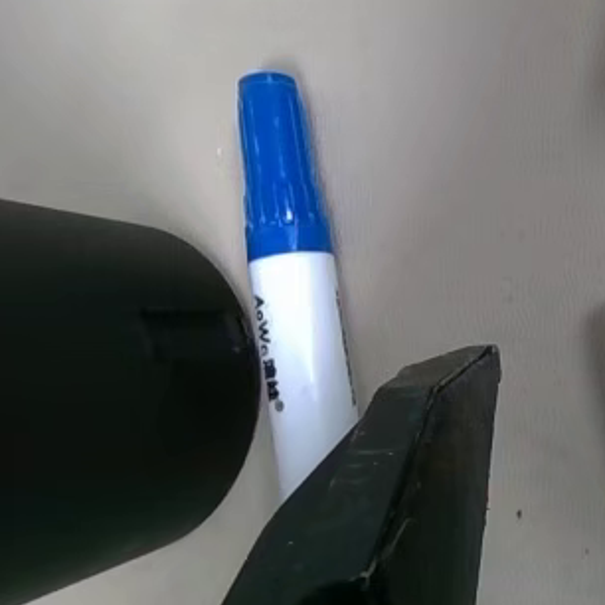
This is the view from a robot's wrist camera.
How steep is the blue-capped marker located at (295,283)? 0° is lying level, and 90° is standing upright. 0 degrees.
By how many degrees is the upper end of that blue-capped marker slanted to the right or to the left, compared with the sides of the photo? To the left by 8 degrees.
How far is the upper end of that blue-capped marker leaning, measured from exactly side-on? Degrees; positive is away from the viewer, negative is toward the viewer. 7
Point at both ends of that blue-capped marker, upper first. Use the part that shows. (267,72) and (325,489)
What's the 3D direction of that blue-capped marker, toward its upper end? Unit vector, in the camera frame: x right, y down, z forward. [-0.13, -0.99, 0.09]
